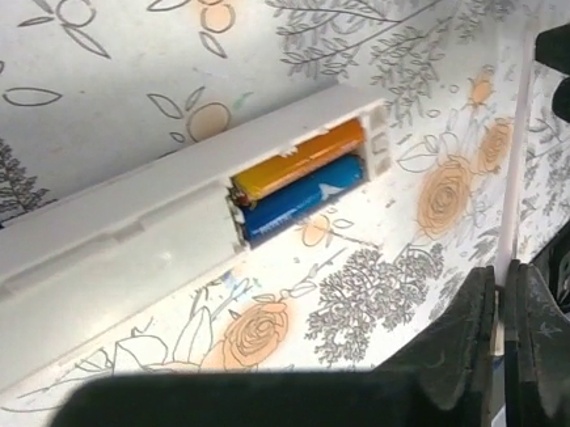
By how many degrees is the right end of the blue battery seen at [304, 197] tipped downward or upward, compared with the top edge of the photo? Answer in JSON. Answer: {"direction": "up", "degrees": 29}
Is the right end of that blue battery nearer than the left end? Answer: no
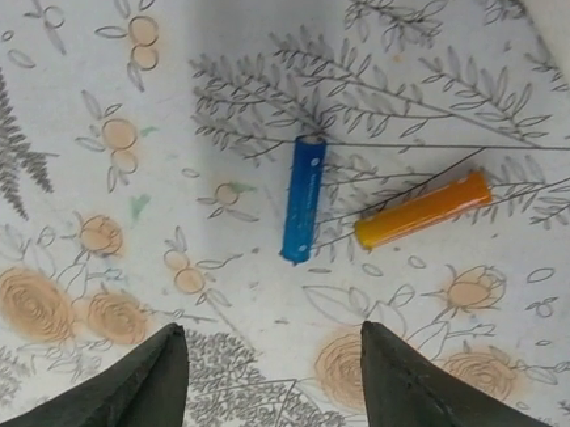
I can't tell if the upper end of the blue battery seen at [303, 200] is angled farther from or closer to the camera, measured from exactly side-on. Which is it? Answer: closer
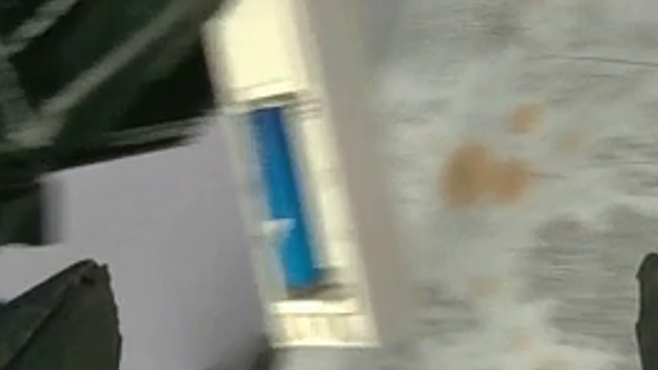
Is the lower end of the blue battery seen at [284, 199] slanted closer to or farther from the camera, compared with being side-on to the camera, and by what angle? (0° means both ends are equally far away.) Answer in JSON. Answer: {"direction": "farther", "degrees": 6}
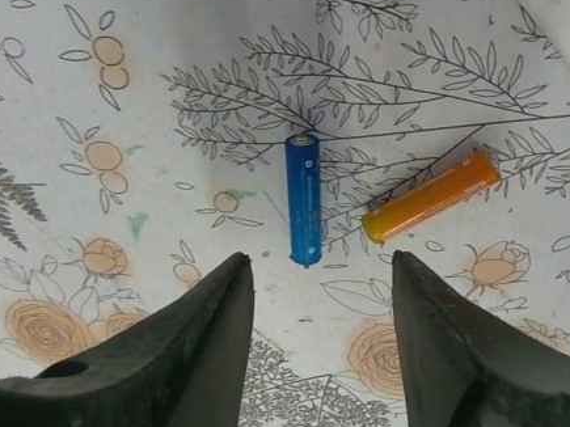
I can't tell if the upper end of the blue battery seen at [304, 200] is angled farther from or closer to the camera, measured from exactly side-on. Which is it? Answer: closer
